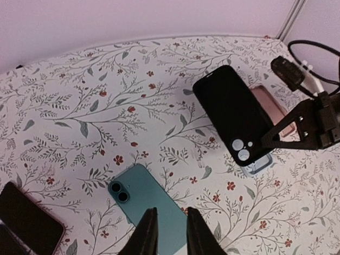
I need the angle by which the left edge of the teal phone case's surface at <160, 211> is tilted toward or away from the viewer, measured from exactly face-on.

toward by 6 deg

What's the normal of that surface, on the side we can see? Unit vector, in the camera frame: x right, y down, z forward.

x=0.16, y=-0.47, z=-0.87

